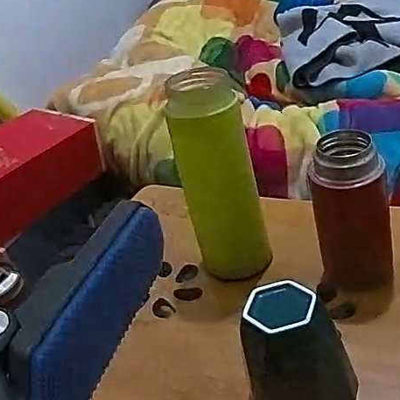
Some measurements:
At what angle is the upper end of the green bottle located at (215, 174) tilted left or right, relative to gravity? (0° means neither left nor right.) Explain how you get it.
Ends: upper (195, 67); lower (241, 279)
Axis, lower to upper (right, down, forward): [-0.20, -0.85, -0.49]
Up: [-0.22, -0.80, -0.56]
Result: right by 2°
